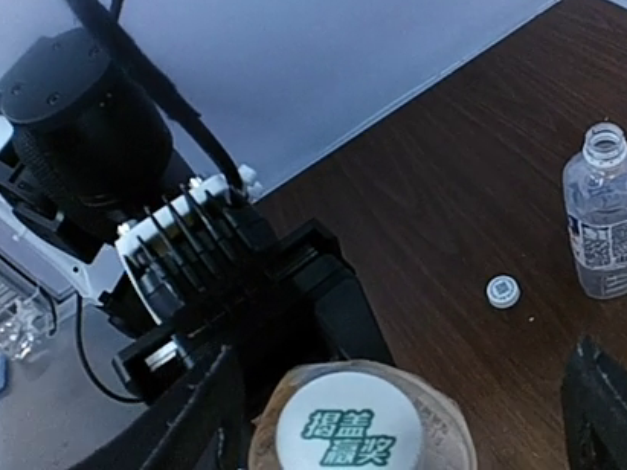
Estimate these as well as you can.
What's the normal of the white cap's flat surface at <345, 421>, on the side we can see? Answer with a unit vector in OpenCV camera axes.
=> x=-0.12, y=-0.44, z=-0.89
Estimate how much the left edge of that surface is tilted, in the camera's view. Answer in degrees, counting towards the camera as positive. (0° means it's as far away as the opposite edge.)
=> -4
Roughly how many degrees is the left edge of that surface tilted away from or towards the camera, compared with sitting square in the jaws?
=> towards by 2°
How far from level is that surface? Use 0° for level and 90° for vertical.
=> 22°
